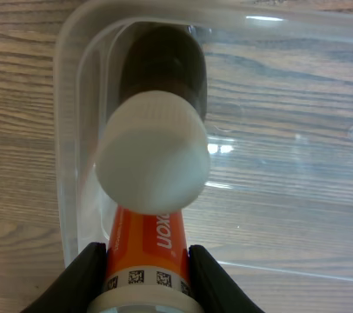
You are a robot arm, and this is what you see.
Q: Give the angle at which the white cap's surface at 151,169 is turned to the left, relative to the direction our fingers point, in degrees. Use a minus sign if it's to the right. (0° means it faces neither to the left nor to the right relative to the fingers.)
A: 6
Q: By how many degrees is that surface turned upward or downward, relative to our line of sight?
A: Down by 33 degrees
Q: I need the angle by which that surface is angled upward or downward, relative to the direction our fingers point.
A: Down by 4 degrees
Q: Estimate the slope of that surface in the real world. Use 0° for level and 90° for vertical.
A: 2 degrees
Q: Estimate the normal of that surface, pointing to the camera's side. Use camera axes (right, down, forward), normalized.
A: (-0.01, 0.50, -0.87)
